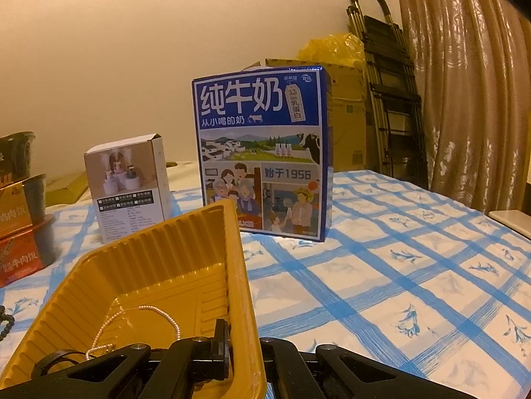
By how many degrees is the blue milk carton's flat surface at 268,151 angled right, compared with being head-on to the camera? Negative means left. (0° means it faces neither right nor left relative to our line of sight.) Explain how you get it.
Normal (right, down, forward): (-0.35, 0.25, -0.90)
Result: -19
